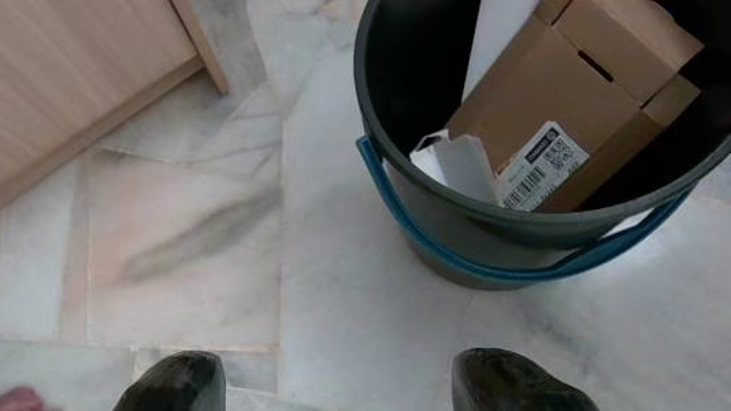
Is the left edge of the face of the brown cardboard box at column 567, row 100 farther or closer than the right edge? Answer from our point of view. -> Farther.
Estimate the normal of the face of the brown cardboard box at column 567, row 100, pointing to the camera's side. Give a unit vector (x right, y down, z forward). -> x=-0.56, y=0.17, z=-0.81
